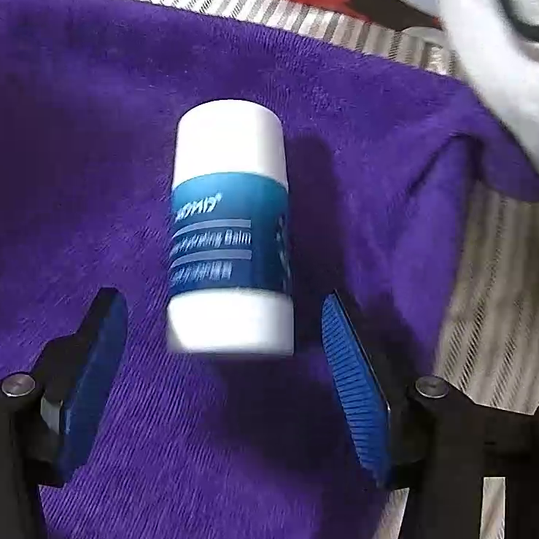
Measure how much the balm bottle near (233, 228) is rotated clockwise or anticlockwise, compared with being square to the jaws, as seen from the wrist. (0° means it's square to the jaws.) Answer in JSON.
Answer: {"direction": "clockwise", "degrees": 2}
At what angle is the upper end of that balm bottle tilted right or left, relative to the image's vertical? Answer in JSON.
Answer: {"direction": "right", "degrees": 1}
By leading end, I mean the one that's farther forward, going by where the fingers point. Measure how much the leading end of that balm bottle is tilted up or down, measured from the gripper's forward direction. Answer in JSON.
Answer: {"direction": "up", "degrees": 49}
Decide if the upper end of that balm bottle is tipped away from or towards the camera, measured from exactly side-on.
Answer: Away.
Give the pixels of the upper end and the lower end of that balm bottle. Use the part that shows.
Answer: (235, 100) and (230, 357)
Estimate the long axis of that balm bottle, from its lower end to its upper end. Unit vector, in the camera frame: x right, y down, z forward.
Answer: x=-0.01, y=-0.97, z=0.26
